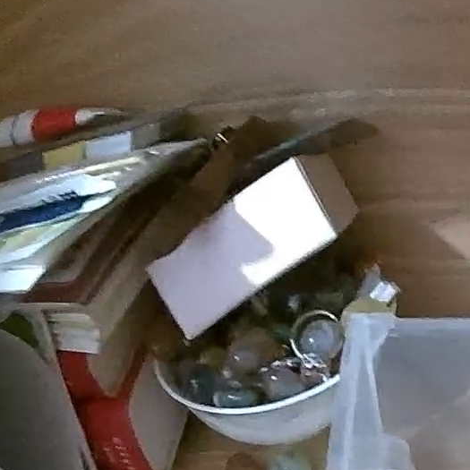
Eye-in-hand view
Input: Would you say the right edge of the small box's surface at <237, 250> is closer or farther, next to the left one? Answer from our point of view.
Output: closer
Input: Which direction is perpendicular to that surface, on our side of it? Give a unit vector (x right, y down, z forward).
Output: [-0.27, 0.21, -0.94]
